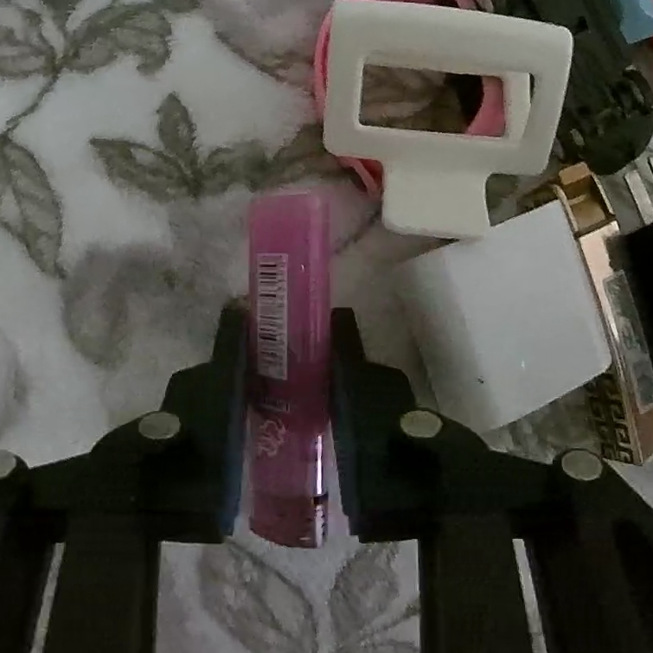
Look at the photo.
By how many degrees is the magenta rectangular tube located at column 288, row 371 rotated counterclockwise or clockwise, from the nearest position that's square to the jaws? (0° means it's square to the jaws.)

0°

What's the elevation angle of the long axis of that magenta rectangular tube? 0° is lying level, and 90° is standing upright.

5°

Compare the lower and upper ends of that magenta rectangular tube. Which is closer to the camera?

upper

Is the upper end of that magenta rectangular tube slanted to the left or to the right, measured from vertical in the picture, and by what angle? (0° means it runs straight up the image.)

1° right

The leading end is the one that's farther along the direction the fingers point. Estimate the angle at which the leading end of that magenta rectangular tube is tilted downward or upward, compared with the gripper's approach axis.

65° up

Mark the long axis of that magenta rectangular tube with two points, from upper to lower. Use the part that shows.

column 290, row 192 and column 285, row 547

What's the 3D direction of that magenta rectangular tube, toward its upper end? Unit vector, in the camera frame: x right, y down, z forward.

x=0.01, y=-1.00, z=-0.08

